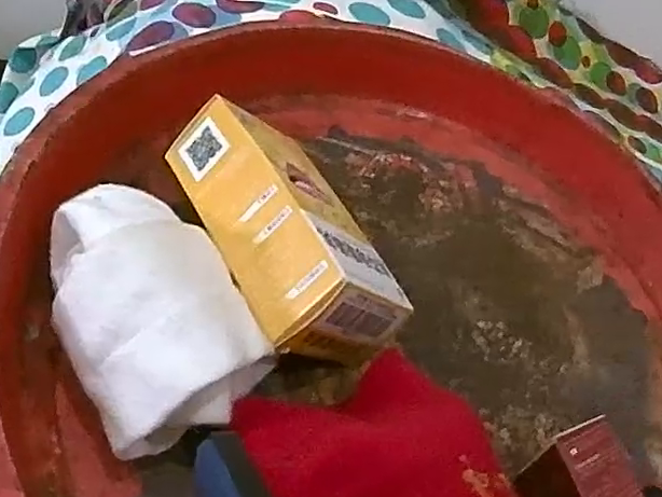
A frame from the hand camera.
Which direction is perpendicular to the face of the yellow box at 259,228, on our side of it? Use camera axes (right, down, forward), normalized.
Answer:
x=-0.46, y=-0.27, z=-0.85
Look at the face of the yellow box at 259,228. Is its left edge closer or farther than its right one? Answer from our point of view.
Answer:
Farther
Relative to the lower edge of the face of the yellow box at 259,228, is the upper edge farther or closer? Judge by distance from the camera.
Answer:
Farther
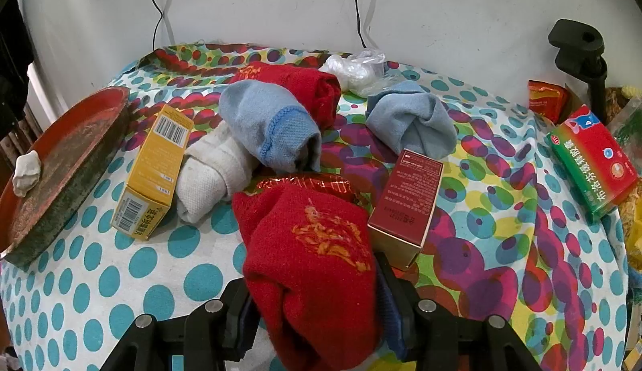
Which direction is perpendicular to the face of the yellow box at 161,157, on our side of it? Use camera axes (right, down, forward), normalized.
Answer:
x=0.77, y=-0.52, z=-0.37
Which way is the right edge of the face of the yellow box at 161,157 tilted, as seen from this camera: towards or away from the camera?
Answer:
Away
